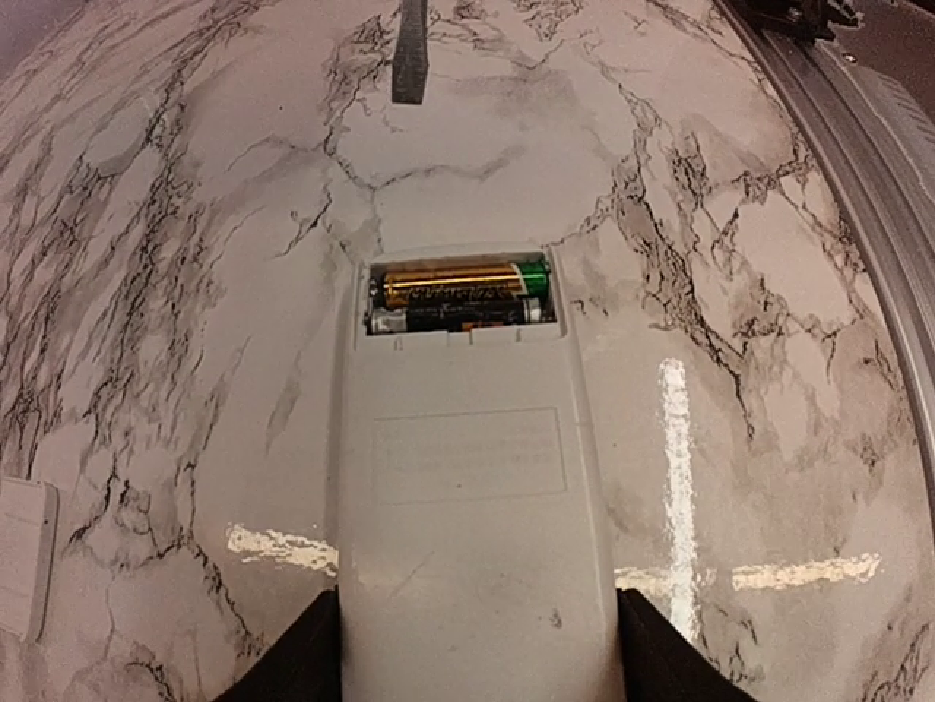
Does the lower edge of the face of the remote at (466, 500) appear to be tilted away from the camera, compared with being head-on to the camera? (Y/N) N
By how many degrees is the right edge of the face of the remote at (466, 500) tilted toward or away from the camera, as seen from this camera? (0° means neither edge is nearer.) Toward by 3°.
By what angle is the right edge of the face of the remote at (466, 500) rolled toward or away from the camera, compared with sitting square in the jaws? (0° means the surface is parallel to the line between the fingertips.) Toward by 1°.
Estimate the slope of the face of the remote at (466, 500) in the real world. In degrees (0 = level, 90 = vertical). 2°.
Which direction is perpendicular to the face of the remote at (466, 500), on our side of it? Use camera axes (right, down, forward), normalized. [-0.05, -0.51, -0.86]
